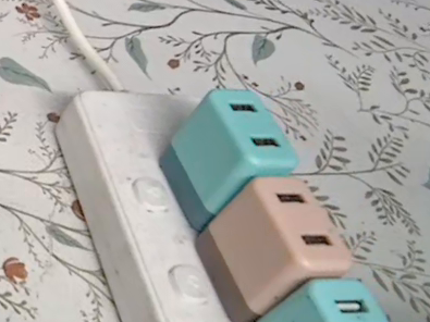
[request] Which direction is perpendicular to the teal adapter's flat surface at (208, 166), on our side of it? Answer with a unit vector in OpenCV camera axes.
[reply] (-0.74, -0.02, -0.67)
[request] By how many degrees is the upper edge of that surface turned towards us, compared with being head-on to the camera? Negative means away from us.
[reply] -1
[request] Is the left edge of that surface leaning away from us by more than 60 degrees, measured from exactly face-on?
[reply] No.
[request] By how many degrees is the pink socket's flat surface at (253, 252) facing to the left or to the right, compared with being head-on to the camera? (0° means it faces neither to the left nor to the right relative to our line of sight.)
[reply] Left by 45 degrees.
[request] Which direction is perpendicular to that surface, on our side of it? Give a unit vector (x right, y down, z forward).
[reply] (-0.73, -0.03, -0.68)
